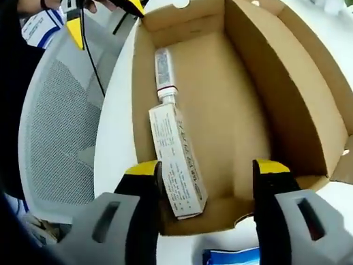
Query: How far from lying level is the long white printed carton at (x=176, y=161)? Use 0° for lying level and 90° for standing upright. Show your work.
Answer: Ends: upper (x=162, y=104); lower (x=195, y=215)
Axis, lower to upper (right, down, forward): (-0.24, -0.93, 0.27)
Up: (-0.30, -0.20, -0.93)
Result: 0°.
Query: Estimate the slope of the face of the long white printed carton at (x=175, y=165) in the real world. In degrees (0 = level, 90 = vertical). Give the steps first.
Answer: Normal (right, down, forward): (-0.22, -0.23, -0.95)
Up: (-0.30, -0.20, -0.93)
Result: 5°.
